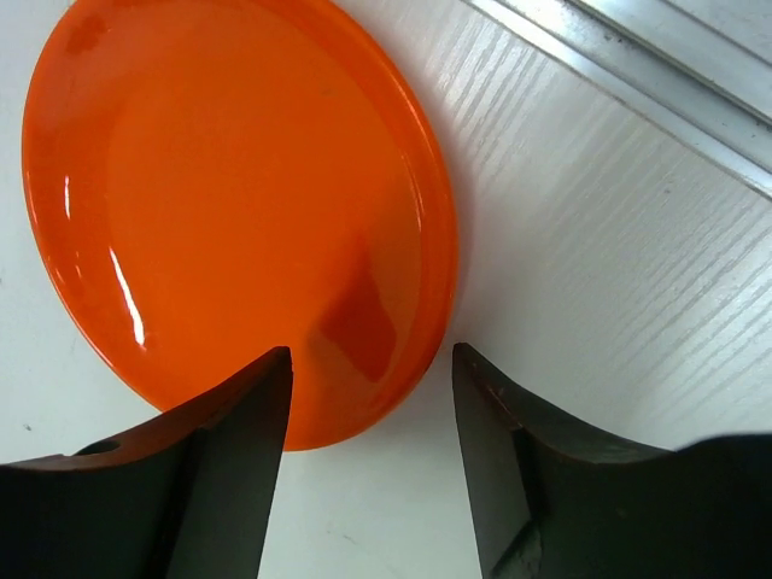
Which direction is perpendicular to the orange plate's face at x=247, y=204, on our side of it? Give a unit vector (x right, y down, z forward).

(-0.30, 0.33, -0.90)

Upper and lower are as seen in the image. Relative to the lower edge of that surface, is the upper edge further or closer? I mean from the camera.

Closer.

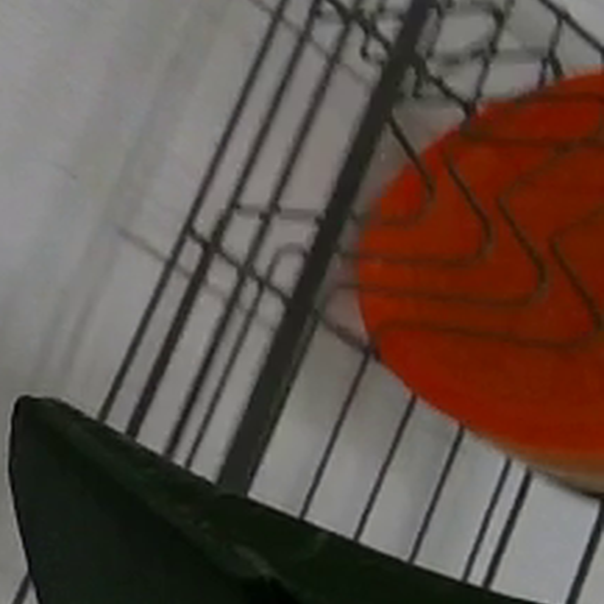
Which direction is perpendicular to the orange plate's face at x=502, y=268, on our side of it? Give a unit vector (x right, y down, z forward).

(-0.35, -0.41, -0.84)

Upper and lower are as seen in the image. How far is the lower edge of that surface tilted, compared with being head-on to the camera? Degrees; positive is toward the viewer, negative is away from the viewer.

27

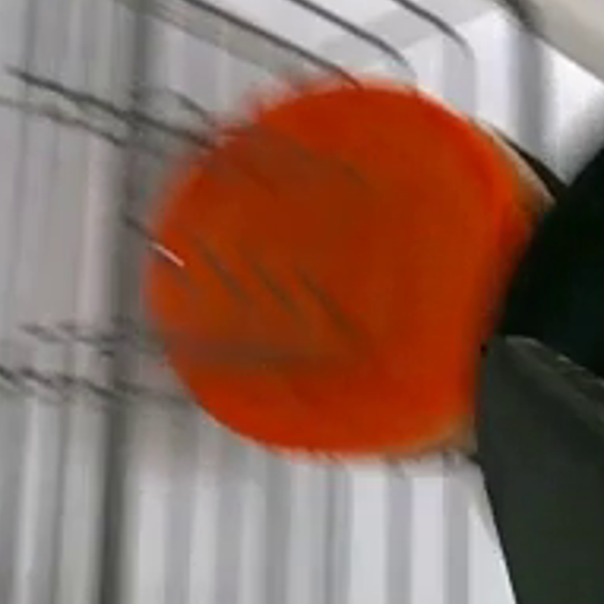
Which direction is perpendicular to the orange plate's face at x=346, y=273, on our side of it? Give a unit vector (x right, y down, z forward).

(-0.34, -0.17, -0.93)

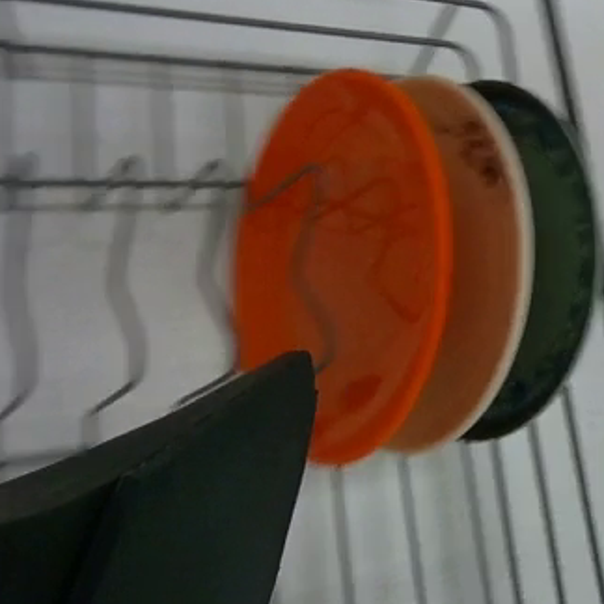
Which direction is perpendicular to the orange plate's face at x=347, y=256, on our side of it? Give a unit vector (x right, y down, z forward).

(-0.87, -0.04, -0.48)

